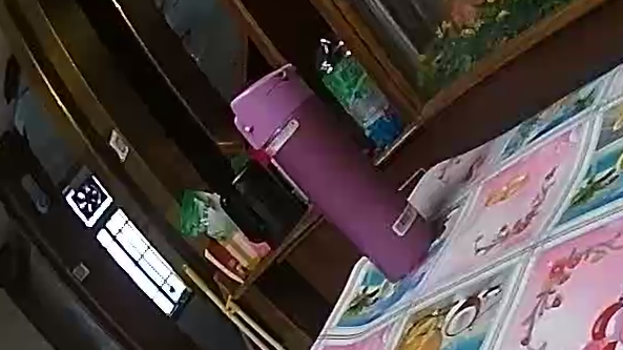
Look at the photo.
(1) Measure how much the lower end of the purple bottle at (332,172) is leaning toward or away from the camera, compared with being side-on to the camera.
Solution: 4° away from the camera
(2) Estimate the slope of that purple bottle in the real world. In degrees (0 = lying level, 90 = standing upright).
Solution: 88°
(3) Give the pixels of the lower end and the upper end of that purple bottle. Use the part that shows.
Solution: (416,266) and (255,75)
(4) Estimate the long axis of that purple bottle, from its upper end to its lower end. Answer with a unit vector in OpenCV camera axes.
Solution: (0.69, 0.72, 0.04)
